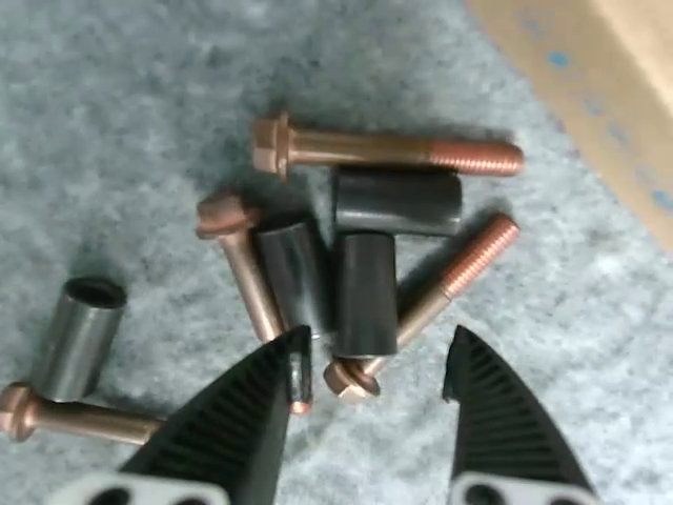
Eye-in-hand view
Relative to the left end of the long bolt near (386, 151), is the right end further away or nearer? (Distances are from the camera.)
further away

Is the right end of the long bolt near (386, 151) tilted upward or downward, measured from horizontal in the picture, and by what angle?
4 deg downward

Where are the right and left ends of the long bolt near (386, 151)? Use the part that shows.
(524, 160) and (253, 142)

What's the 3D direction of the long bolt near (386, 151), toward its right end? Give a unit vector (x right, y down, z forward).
(0.99, 0.03, 0.11)

